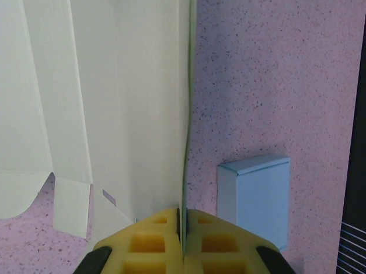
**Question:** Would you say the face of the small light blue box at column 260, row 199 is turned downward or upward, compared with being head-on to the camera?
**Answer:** Down.

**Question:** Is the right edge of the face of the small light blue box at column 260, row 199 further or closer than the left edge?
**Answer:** Further.

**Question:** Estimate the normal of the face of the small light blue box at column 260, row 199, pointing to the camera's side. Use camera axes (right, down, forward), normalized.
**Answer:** x=0.43, y=0.14, z=-0.89

